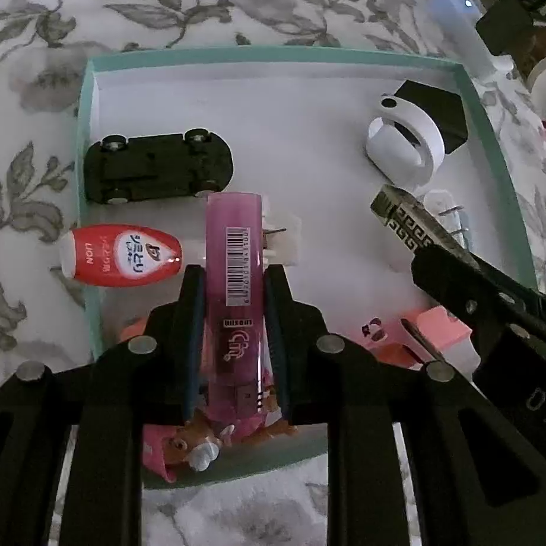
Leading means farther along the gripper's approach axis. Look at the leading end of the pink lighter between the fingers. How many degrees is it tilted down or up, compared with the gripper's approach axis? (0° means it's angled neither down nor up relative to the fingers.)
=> 57° up
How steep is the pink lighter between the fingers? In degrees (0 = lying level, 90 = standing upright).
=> 2°
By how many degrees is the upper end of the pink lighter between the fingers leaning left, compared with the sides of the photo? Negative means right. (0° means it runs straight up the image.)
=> 1
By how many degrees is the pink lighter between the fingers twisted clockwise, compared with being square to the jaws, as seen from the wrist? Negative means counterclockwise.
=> -2
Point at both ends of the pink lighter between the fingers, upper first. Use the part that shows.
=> (232, 192) and (237, 422)
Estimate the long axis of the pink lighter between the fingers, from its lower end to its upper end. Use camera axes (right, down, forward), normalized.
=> x=-0.04, y=-1.00, z=0.05
